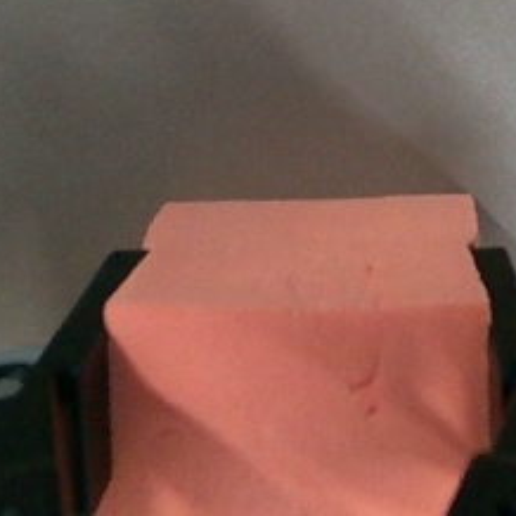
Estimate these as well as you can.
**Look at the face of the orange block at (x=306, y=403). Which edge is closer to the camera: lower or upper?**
the upper edge

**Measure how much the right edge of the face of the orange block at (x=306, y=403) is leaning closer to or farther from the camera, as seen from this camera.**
closer to the camera by 5 deg

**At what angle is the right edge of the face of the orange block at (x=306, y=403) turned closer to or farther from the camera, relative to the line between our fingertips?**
closer to the camera by 1 deg

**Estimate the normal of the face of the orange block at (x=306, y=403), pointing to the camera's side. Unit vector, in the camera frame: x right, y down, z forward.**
(-0.13, 0.24, -0.96)

